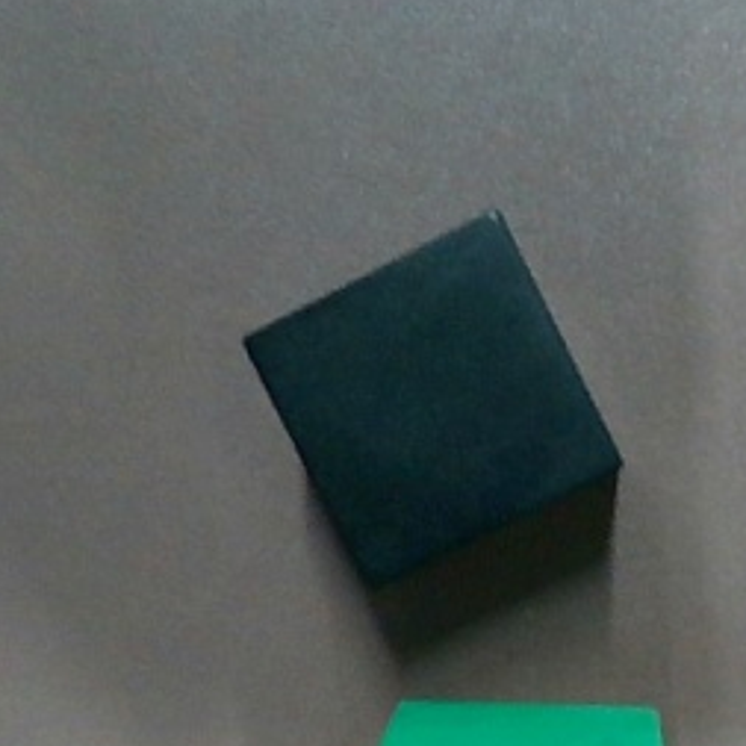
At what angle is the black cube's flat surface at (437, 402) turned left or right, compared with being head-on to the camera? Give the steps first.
Normal (right, down, forward): x=-0.15, y=-0.10, z=-0.98
Result: 5 deg left

